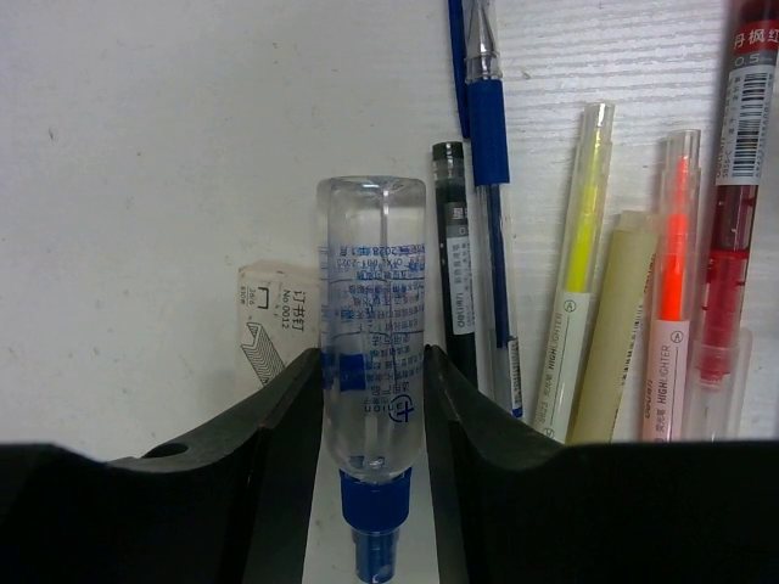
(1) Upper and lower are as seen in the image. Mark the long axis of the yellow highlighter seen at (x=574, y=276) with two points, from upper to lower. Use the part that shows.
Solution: (x=600, y=103) and (x=549, y=439)
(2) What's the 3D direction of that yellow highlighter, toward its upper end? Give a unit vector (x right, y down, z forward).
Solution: (0.10, -0.99, -0.14)
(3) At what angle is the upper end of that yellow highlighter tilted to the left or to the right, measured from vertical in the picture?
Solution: Right by 9°
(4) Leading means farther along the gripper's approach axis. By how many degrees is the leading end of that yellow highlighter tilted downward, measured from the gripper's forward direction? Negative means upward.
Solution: -48
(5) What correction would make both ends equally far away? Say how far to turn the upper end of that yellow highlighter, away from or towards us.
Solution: Turn it away from us by 4°
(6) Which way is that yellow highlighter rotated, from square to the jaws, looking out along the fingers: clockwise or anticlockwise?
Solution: Clockwise
